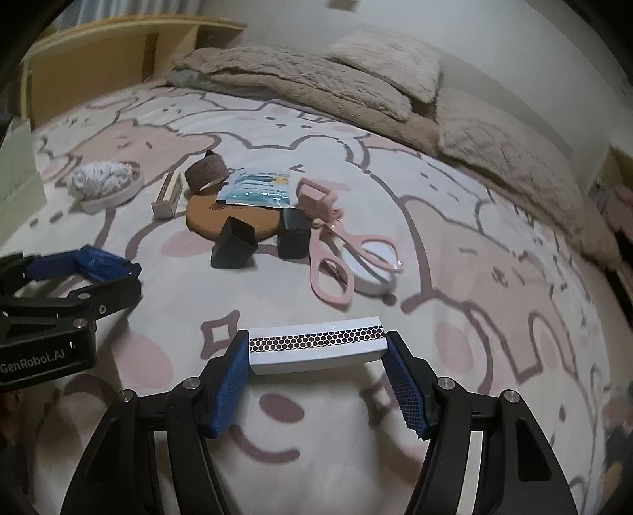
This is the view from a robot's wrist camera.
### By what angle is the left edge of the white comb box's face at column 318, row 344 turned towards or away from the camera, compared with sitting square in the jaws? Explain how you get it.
Normal (right, down, forward): x=0.03, y=-0.68, z=-0.73
Line between the fingertips: x=1.00, y=0.00, z=-0.01
Result: 2° towards the camera

